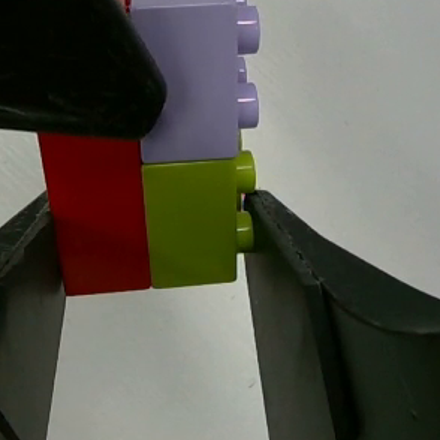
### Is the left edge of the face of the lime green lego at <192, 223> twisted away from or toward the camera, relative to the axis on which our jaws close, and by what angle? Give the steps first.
Normal (right, down, forward): x=0.15, y=0.58, z=-0.80
Line between the fingertips: x=1.00, y=-0.01, z=0.09
Result: 4 degrees toward

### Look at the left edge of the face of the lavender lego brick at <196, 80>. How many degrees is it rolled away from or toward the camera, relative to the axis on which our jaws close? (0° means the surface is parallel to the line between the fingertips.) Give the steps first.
Normal (right, down, forward): x=0.13, y=0.56, z=-0.81
Line between the fingertips: x=1.00, y=-0.01, z=0.09
Result: 3 degrees toward

